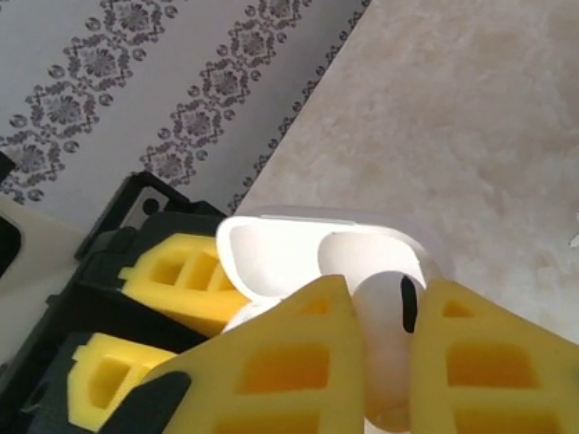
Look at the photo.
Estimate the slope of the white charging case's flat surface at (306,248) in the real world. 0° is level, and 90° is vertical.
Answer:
47 degrees
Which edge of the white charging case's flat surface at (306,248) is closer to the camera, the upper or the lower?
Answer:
Upper
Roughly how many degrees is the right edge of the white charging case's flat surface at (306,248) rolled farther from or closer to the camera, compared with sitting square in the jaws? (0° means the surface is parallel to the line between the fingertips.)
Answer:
Closer by 32 degrees
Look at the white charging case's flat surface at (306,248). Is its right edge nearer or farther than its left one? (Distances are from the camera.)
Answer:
Nearer
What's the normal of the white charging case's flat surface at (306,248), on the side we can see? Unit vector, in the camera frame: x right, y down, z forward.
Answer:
[-0.65, 0.42, -0.63]
